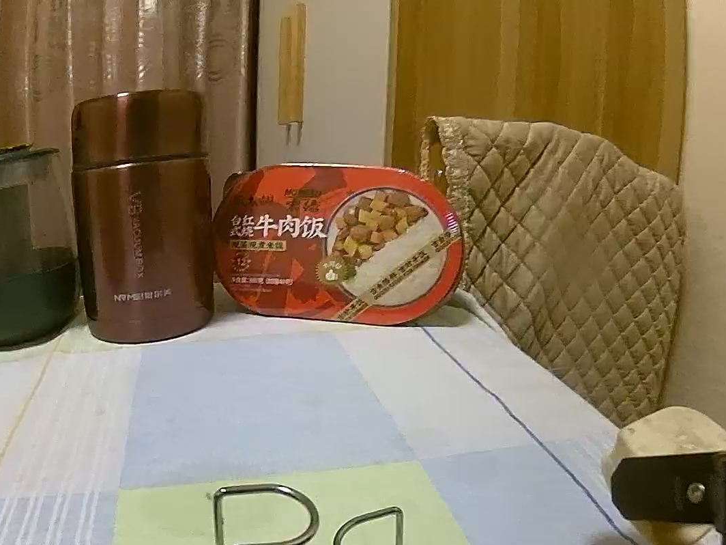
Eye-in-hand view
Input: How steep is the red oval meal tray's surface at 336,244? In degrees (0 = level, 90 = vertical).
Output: 74 degrees
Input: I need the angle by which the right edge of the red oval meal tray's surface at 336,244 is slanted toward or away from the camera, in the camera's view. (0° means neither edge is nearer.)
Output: toward by 8 degrees
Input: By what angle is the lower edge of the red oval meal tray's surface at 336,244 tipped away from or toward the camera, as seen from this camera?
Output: toward by 5 degrees
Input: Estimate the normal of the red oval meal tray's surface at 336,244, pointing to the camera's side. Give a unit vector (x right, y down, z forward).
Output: (-0.10, -0.04, -0.99)
